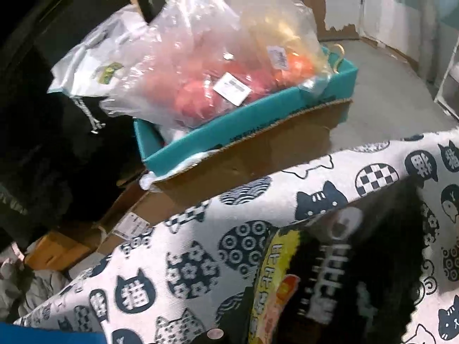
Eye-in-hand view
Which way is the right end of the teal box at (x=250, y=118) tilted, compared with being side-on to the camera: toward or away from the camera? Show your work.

Ends: right (x=362, y=85); left (x=148, y=172)
Axis, left to right (right, down, forward): x=0.89, y=-0.45, z=0.08
Result: Away.

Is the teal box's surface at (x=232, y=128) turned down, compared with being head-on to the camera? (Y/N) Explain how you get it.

Normal (right, down, forward): x=0.38, y=0.67, z=-0.64
Result: Y

